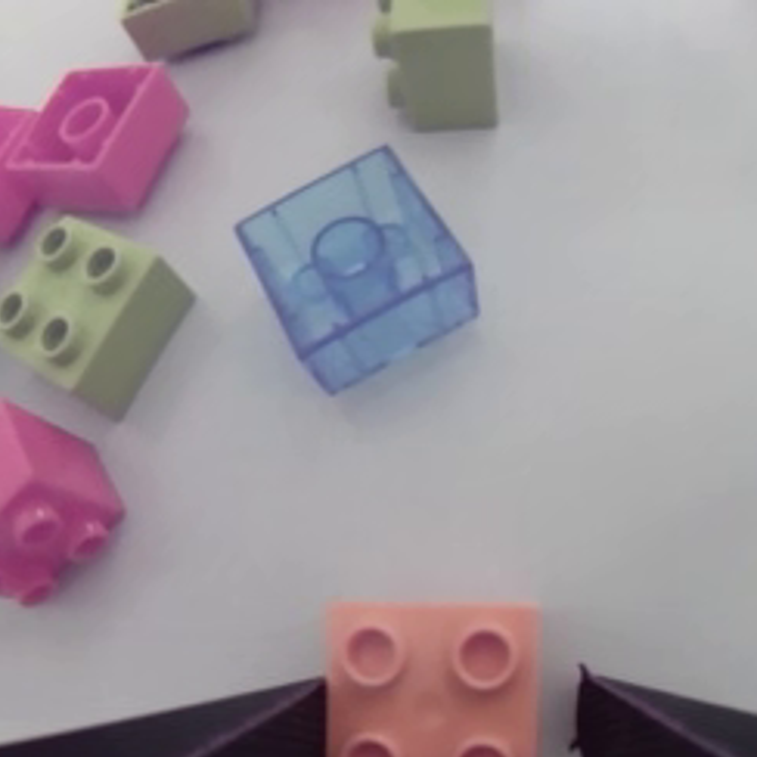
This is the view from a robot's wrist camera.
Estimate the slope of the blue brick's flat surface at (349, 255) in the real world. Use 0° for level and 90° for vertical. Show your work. Normal (right, down, forward): x=-0.19, y=-0.33, z=-0.92
Up: x=-0.20, y=-0.36, z=-0.91
Result: 2°
